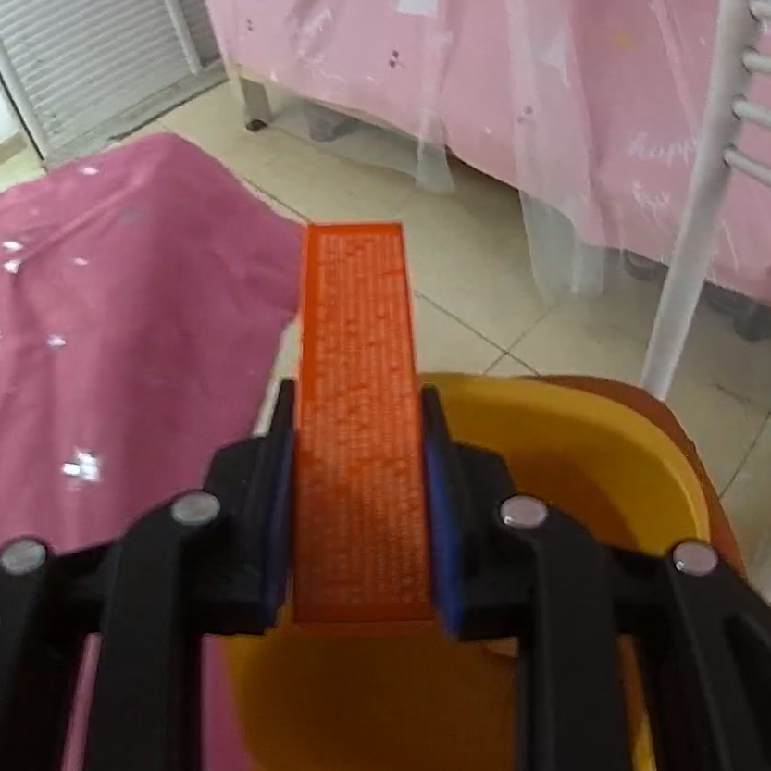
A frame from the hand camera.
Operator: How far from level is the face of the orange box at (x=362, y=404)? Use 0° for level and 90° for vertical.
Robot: 11°
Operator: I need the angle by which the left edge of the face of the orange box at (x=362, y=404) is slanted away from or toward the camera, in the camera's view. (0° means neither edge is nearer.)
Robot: 2° away from the camera
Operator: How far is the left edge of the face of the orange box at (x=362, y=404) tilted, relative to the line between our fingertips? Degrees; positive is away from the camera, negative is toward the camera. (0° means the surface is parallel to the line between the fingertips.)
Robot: 2
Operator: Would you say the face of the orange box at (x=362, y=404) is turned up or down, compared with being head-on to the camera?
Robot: Up
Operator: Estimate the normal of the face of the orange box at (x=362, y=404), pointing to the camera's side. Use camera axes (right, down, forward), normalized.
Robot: [0.00, -0.48, -0.88]
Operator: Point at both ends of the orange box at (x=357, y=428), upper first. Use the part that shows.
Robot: (x=359, y=224) and (x=355, y=629)
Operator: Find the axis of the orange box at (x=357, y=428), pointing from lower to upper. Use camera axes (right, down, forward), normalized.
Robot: [-0.02, -0.88, 0.47]
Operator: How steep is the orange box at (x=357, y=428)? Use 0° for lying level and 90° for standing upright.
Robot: 8°
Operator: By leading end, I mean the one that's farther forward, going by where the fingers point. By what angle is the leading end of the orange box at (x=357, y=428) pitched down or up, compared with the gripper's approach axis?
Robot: 36° up
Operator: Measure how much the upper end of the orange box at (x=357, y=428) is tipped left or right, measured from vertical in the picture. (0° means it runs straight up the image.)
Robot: 1° right
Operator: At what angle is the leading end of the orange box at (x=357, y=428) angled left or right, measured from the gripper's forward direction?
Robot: 1° right
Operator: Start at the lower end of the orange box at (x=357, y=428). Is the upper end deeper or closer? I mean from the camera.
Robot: Deeper
